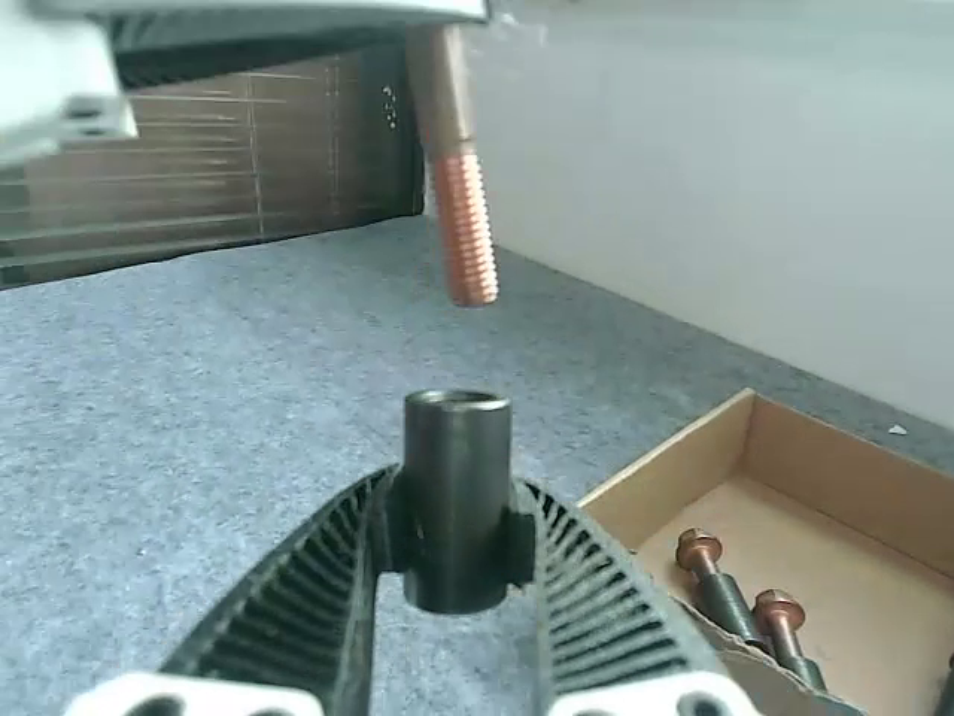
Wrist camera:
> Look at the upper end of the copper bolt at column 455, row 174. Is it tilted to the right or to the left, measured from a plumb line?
Left
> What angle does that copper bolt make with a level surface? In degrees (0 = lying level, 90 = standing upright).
70 degrees
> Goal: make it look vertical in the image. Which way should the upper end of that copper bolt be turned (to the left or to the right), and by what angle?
Turn it right by 10 degrees
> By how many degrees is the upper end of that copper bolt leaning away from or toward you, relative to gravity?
Away by 17 degrees
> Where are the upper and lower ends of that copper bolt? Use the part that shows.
column 429, row 27 and column 478, row 305
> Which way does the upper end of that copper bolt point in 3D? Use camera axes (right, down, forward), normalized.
(-0.17, -0.97, -0.18)
